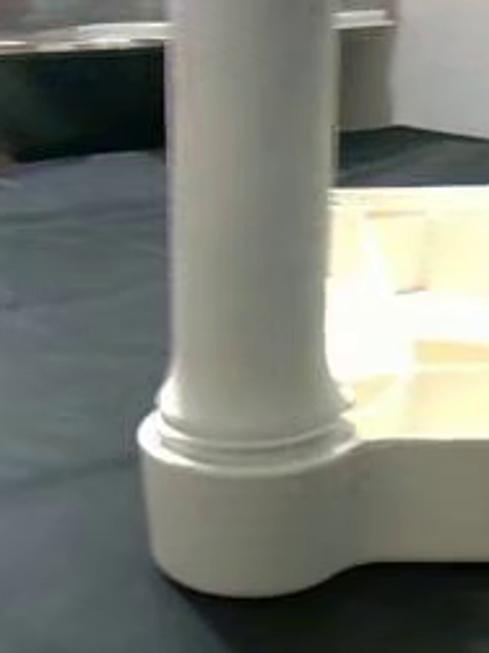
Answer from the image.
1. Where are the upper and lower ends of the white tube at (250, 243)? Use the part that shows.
(261, 0) and (240, 457)
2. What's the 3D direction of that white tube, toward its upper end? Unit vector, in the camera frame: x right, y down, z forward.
x=0.04, y=-0.96, z=-0.28
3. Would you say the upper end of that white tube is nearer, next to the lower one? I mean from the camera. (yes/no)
yes
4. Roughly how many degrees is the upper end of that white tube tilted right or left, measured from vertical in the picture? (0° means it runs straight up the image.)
right by 3 degrees
